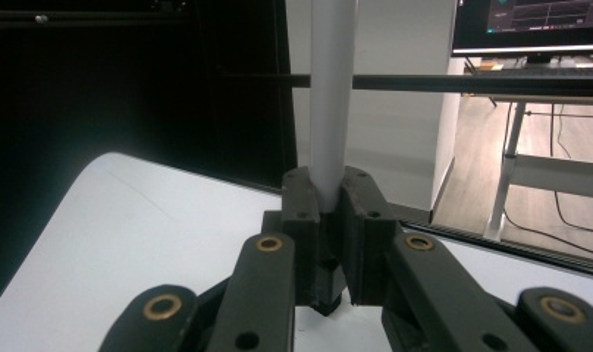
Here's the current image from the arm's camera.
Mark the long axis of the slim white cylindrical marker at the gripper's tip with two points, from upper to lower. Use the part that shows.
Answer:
(x=333, y=0) and (x=326, y=212)
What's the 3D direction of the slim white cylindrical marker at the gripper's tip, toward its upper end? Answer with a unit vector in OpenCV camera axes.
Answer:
(-0.01, -0.88, -0.47)
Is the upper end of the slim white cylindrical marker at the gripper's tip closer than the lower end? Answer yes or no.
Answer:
yes
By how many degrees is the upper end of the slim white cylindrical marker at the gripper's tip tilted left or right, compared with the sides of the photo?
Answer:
right by 2°
